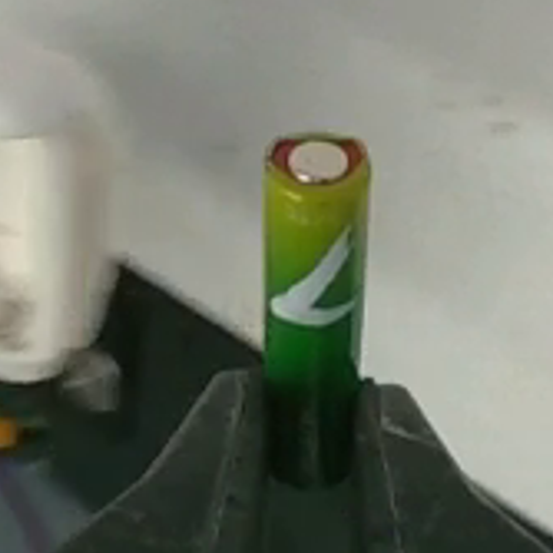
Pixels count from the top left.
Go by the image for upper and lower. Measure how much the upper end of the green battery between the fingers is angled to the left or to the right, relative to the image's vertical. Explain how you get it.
Ends: upper (323, 133); lower (308, 485)
Result: to the right by 2°

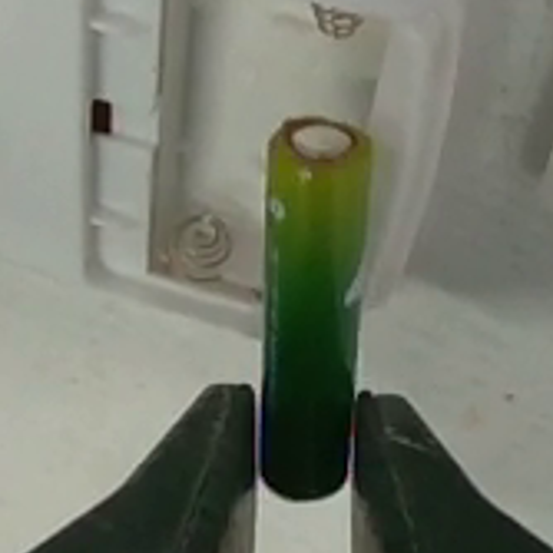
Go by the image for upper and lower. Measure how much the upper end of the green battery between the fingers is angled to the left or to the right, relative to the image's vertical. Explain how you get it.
Ends: upper (323, 118); lower (301, 499)
Result: to the right by 3°

